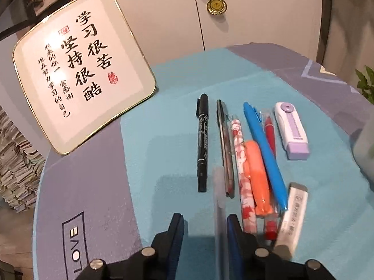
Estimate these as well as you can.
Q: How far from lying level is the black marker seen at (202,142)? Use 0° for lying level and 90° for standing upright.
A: 2 degrees.
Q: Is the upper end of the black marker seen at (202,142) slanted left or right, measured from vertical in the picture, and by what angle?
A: 0 degrees.
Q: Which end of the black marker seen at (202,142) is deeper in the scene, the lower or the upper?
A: Upper.
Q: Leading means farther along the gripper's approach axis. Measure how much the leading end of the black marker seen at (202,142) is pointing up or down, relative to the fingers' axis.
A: 45 degrees up.
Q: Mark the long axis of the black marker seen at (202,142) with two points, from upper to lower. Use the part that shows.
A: (202,93) and (202,192)
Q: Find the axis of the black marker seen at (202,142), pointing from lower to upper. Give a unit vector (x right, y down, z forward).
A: (0.05, -0.75, 0.66)
